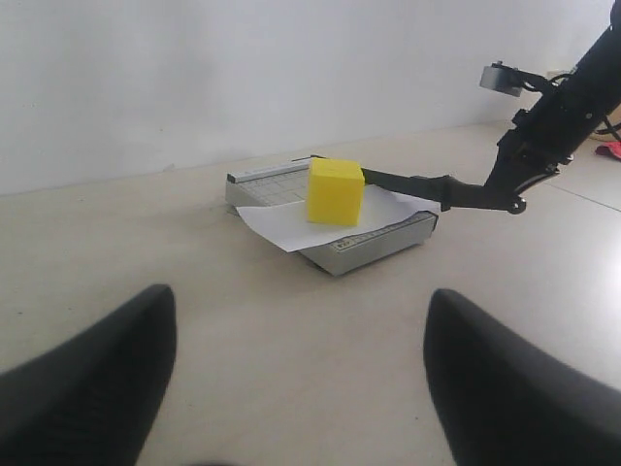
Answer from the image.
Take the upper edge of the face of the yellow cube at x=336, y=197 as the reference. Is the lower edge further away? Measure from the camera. Yep.
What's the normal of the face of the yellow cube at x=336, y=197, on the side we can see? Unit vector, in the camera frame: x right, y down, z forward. (0.04, 0.48, -0.87)
